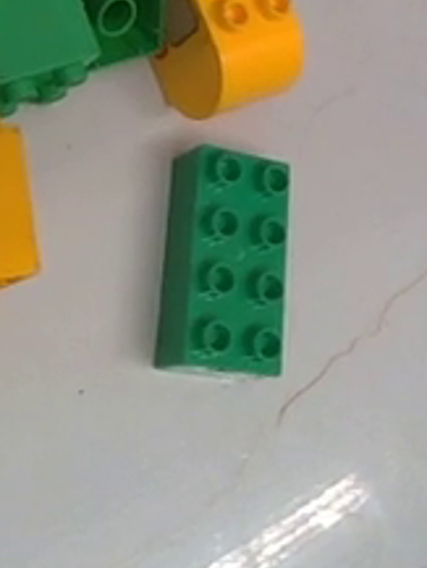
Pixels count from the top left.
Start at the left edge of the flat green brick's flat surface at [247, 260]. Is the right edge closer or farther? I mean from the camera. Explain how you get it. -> Normal (right, down, forward): [0.43, -0.13, -0.89]
Result: Farther
